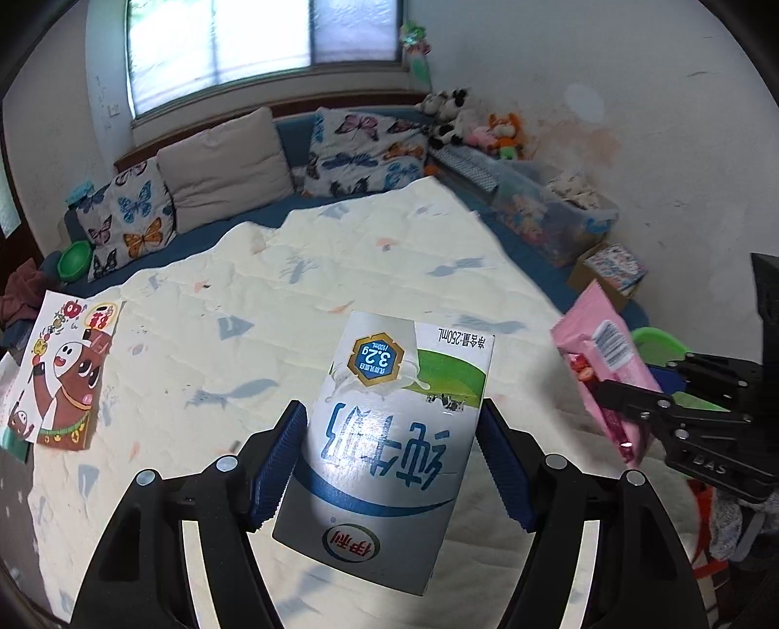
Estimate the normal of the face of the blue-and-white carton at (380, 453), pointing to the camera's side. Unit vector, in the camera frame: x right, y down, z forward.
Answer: [-0.16, -0.50, -0.85]
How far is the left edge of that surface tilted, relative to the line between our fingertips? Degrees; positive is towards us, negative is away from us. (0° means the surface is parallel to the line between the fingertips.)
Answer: -11
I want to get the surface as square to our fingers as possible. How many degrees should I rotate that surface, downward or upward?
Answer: Turn it 44° down.
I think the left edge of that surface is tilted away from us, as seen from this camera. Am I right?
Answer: Yes.
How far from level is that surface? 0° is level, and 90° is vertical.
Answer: 16°.
